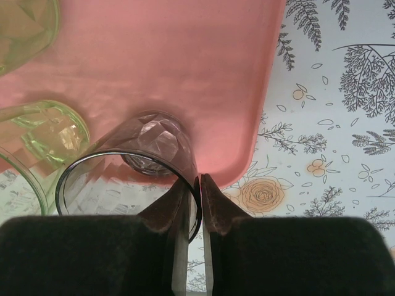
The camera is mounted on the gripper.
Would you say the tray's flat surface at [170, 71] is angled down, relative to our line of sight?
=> Yes.
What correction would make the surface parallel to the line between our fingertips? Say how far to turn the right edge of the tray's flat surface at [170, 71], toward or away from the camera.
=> Turn it 3° away from the camera.
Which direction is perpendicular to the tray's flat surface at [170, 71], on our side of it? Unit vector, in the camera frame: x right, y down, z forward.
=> x=-0.05, y=0.47, z=-0.88
